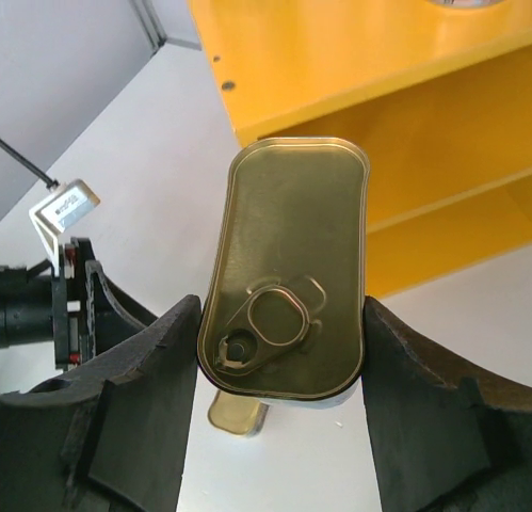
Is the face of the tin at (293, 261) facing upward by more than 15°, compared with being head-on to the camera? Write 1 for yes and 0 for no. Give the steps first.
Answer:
Normal (right, down, forward): [-0.15, -0.43, -0.89]
Result: 1
